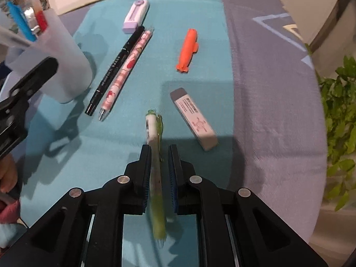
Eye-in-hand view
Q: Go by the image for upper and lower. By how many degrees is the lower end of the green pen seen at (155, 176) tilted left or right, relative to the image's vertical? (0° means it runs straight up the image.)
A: 2 degrees right
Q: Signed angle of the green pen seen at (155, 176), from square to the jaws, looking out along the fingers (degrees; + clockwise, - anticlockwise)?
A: -3
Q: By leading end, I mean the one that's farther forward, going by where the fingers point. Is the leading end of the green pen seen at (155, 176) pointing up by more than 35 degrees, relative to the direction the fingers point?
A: Yep
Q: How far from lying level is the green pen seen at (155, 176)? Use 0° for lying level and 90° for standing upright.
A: 2 degrees
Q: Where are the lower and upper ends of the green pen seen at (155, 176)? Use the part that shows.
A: (159, 241) and (153, 110)
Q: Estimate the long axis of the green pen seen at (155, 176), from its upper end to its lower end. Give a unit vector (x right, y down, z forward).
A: (0.07, 0.97, -0.24)
